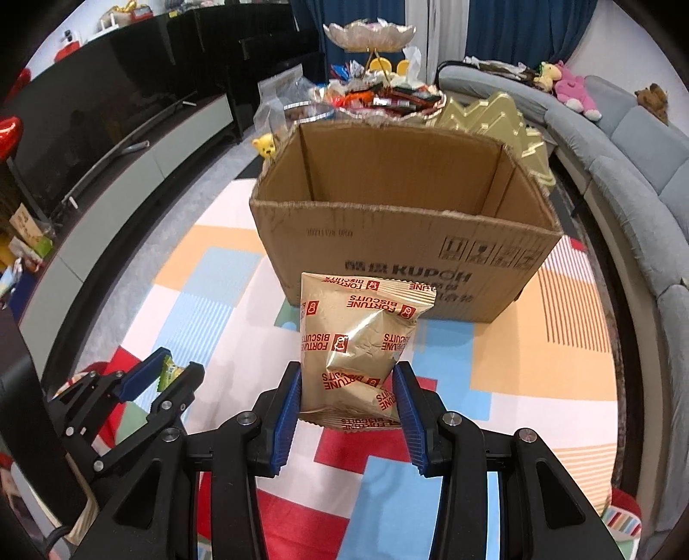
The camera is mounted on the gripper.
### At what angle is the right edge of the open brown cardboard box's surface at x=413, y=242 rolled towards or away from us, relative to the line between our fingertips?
towards us by 8°

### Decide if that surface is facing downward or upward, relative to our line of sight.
downward

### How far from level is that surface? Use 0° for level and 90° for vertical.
87°

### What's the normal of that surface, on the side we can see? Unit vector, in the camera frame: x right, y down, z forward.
(-0.14, 0.83, -0.54)

